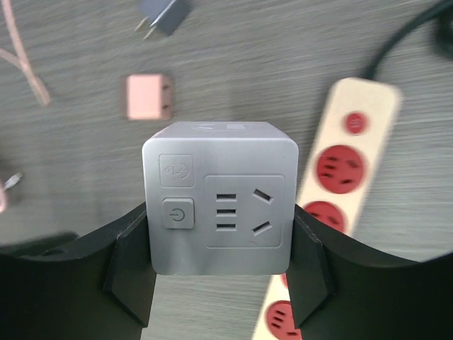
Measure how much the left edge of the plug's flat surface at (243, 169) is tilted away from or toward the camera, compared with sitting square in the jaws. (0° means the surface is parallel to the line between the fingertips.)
1° toward.

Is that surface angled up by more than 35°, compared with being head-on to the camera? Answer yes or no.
No.

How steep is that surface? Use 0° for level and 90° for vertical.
19°.

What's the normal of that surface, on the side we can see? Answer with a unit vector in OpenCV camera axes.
[0.01, 0.25, -0.97]

